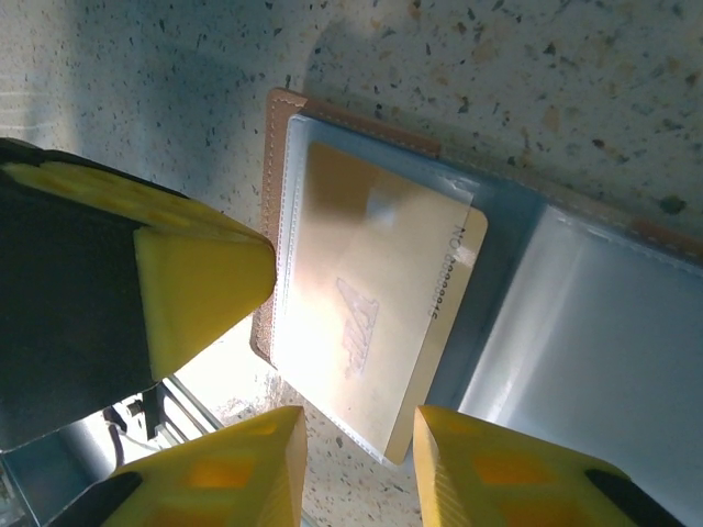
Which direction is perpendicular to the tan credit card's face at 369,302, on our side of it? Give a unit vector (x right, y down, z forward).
(-0.65, 0.27, -0.71)
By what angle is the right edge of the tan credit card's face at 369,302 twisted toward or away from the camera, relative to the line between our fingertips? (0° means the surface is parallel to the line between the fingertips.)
Toward the camera by 40°
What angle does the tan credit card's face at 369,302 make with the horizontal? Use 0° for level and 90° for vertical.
1°
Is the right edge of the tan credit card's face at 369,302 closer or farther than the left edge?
Closer
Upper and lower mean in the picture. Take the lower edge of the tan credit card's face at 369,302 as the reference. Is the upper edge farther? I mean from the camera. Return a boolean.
False
